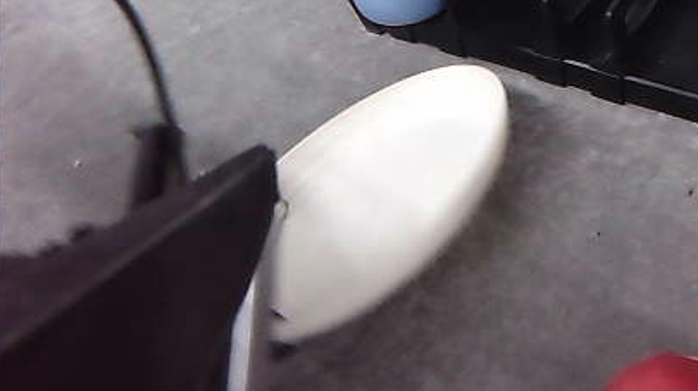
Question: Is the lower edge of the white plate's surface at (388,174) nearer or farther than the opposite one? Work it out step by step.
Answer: Normal (right, down, forward): [-0.37, -0.63, -0.68]
Result: nearer

